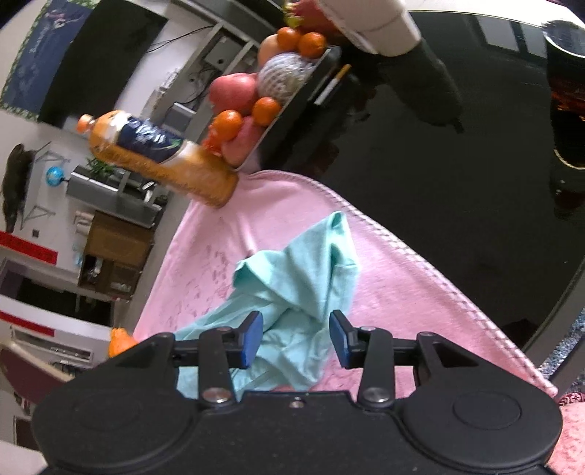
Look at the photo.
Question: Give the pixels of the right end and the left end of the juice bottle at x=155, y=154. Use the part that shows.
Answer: x=233, y=190 and x=78, y=121

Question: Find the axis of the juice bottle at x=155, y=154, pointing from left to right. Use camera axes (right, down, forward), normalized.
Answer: x=0.73, y=0.32, z=0.60

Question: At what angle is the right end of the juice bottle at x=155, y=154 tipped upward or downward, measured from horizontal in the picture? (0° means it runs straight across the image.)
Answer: 24 deg down

